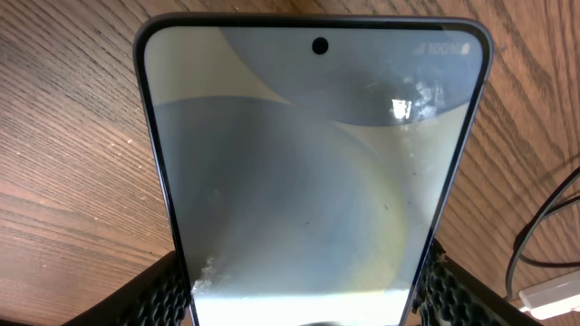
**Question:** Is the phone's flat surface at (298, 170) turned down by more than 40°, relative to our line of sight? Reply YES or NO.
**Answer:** NO

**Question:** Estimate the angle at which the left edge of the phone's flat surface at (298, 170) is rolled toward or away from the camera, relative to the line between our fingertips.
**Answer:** 1° toward

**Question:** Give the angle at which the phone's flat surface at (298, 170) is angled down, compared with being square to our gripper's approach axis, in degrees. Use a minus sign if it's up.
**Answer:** 2

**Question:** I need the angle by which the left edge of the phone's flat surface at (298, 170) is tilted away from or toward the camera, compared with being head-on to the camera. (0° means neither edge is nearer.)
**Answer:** 3° toward

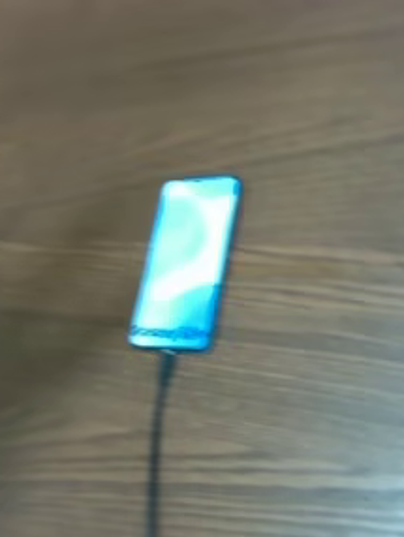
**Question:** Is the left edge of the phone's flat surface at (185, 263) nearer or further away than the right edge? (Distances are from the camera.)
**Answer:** further away

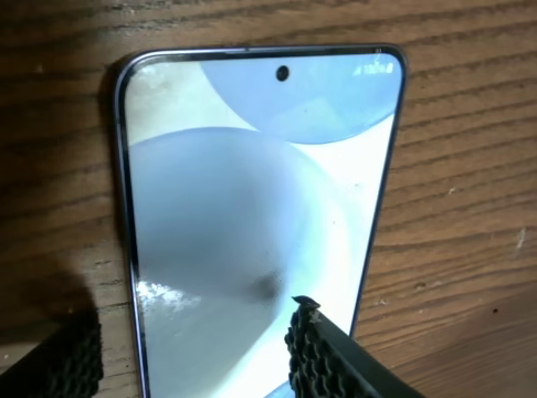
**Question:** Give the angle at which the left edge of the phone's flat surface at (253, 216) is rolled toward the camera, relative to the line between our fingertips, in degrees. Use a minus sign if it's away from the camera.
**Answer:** 18

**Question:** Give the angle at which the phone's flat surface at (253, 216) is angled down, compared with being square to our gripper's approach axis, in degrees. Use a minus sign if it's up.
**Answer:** -4

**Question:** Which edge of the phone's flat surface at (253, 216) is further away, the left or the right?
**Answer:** right

